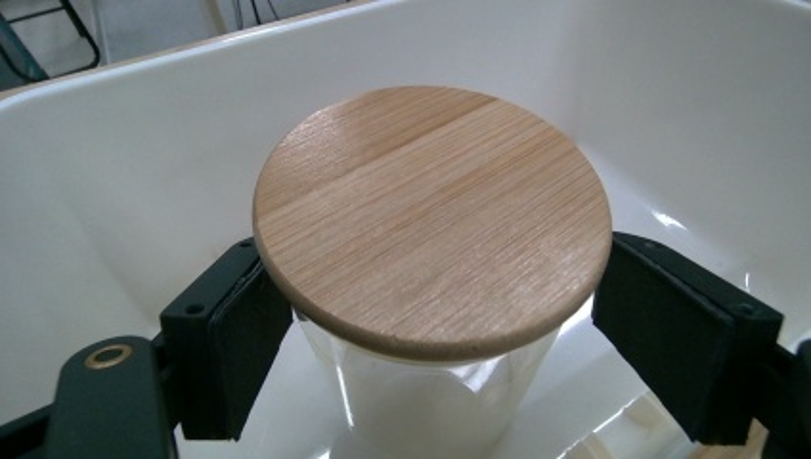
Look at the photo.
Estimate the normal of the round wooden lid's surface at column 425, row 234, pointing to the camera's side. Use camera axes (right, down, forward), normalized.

[0.00, -0.63, -0.78]

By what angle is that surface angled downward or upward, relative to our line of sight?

Upward by 38 degrees.

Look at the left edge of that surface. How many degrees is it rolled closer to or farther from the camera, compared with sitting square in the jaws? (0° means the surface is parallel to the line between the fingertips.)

0 degrees.

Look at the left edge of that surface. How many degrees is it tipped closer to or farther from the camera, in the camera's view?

Closer to the camera by 3 degrees.

